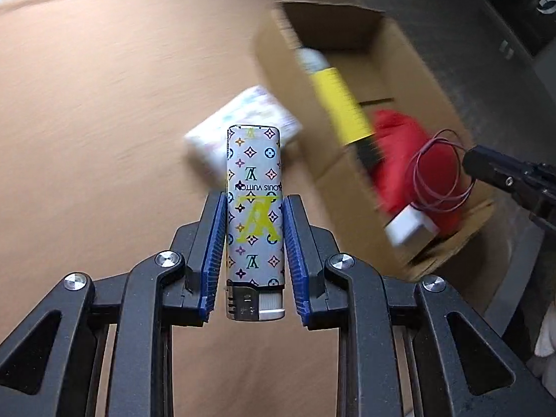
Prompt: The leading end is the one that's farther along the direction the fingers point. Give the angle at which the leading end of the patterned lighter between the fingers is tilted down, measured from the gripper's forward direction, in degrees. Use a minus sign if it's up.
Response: -45

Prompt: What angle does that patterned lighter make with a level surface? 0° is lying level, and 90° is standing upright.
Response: 3°

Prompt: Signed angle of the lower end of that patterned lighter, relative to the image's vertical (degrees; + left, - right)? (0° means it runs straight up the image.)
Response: 0

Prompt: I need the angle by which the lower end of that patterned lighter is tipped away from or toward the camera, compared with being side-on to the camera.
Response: 11° toward

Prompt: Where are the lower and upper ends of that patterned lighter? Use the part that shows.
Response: (256,320) and (254,124)

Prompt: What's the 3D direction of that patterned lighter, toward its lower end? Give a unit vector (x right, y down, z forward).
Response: (0.03, 0.98, -0.22)

